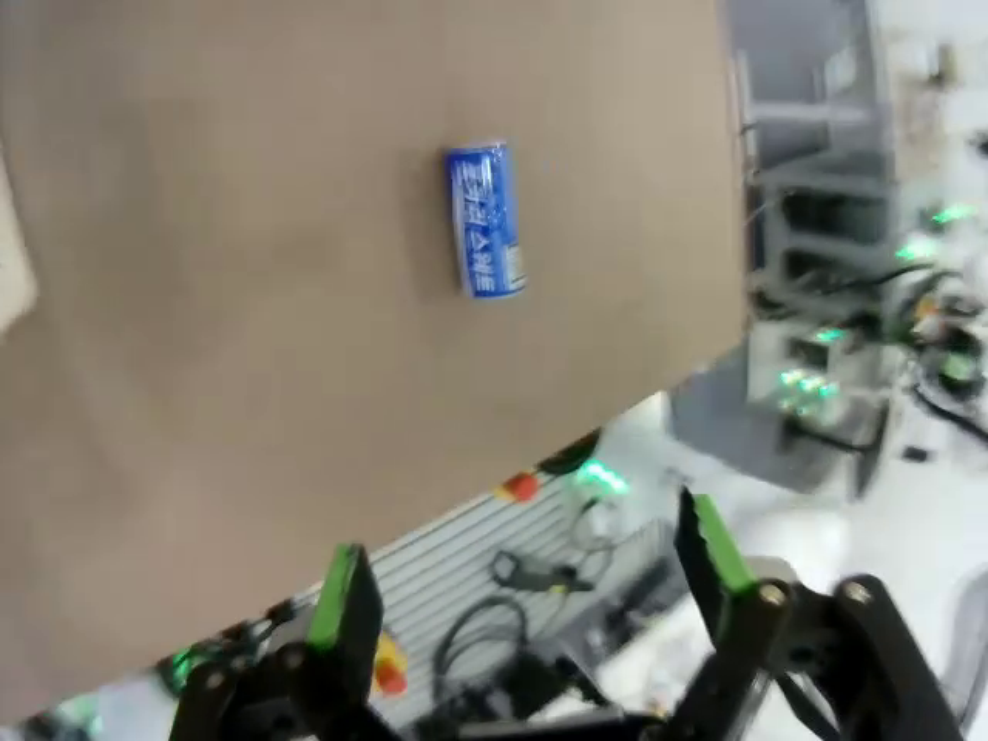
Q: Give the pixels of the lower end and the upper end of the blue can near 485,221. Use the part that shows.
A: 494,298 and 476,144
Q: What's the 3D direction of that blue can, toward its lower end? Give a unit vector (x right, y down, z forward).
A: (0.11, 0.92, 0.39)
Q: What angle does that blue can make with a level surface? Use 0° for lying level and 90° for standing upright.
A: 1°.
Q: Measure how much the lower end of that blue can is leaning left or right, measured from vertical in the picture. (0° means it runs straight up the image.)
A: Right by 7°.
